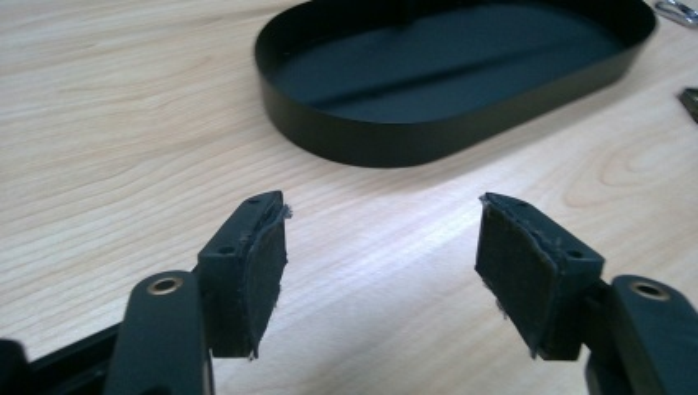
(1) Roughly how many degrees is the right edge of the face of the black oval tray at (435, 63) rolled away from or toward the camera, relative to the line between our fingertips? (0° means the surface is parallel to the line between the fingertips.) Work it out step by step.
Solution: Normal (right, down, forward): x=0.04, y=-0.62, z=-0.78
Line between the fingertips: x=1.00, y=0.00, z=0.00
Result: away by 2 deg
